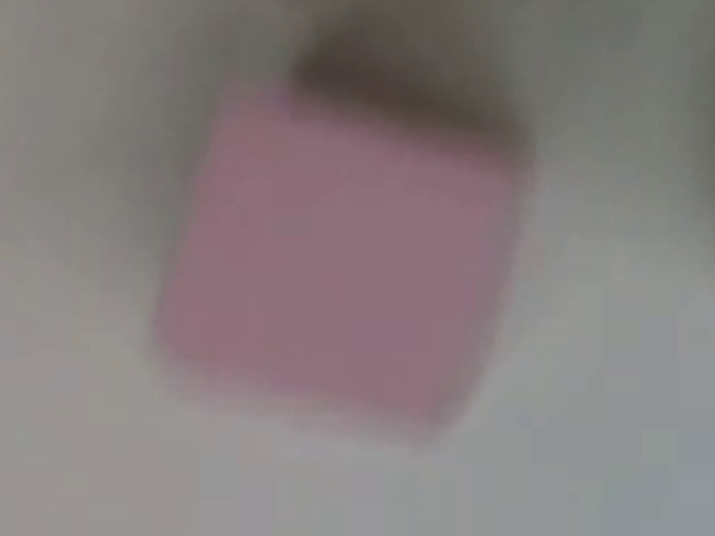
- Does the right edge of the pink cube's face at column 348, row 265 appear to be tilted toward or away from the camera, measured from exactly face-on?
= Toward
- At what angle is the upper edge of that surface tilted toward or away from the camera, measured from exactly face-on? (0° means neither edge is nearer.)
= Toward by 4°
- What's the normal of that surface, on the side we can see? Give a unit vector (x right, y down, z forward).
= [-0.19, 0.07, -0.98]
